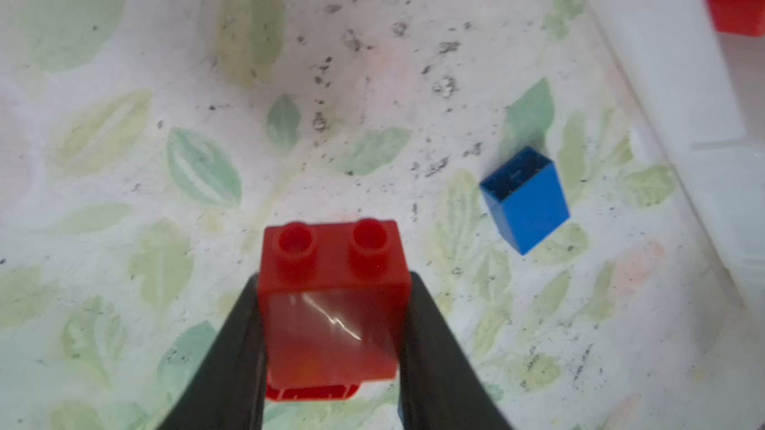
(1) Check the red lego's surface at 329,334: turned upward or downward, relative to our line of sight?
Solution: down
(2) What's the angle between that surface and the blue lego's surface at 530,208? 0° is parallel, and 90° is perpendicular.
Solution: 15 degrees
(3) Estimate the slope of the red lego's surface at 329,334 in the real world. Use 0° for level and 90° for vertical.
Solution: 16 degrees
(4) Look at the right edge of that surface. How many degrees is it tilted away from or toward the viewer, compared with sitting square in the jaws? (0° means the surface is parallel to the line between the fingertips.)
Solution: away by 3 degrees
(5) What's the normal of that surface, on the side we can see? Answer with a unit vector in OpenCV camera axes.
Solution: (0.15, 0.65, -0.74)
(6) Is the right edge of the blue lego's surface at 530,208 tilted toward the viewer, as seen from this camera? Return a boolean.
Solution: false
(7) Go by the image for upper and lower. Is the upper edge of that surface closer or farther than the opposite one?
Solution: closer
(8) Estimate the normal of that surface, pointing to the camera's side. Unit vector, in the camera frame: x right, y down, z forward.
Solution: (0.39, 0.55, -0.74)
